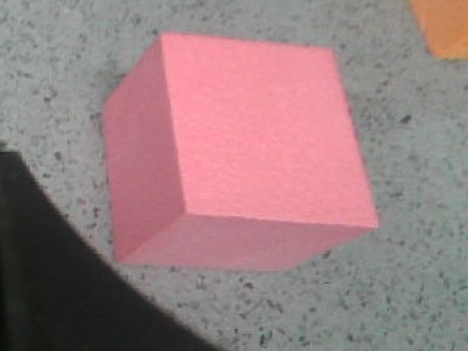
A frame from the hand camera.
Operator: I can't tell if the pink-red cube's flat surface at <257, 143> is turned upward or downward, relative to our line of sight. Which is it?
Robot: up
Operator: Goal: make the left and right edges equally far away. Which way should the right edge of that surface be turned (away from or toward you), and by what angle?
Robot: turn it 30° toward me
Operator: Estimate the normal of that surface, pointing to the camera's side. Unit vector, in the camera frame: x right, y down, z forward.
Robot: [0.44, -0.35, -0.83]
